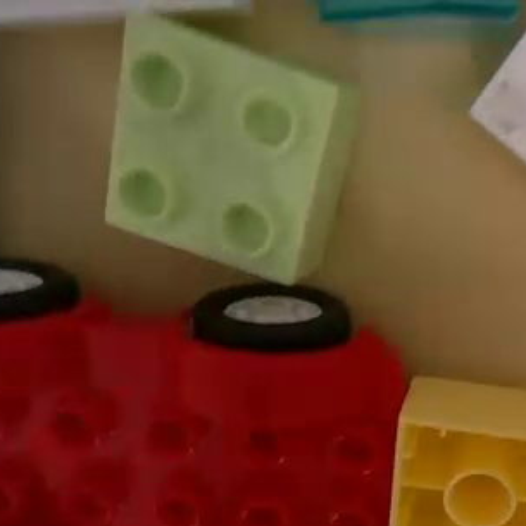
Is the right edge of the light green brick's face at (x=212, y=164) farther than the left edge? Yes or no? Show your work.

Normal (right, down, forward): x=-0.31, y=0.19, z=-0.93
Result: No

